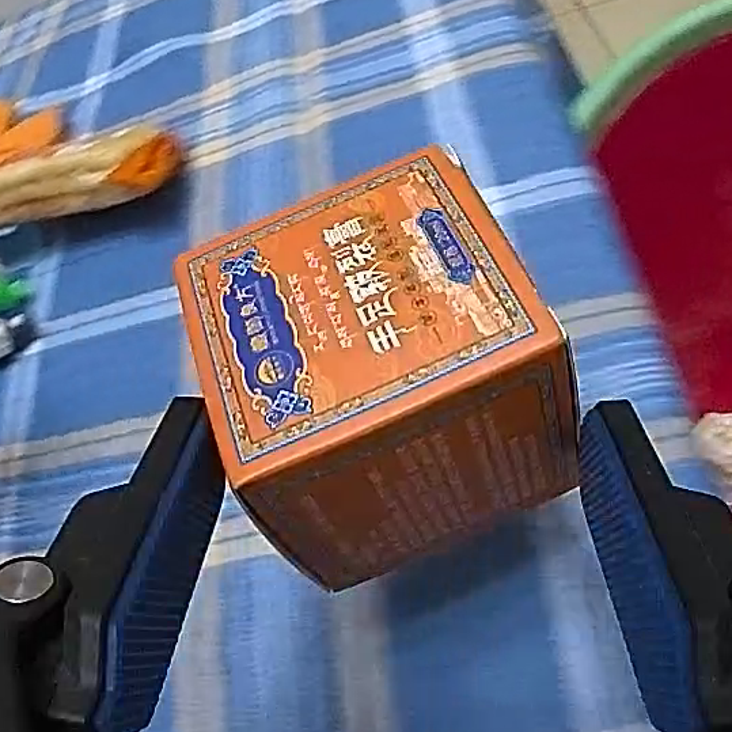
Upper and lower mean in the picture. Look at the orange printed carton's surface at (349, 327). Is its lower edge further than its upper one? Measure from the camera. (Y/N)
N

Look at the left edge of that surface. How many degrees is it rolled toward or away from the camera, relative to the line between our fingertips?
away by 14°

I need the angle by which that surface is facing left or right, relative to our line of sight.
left by 20°

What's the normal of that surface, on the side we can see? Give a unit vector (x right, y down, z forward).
x=-0.28, y=-0.48, z=-0.83

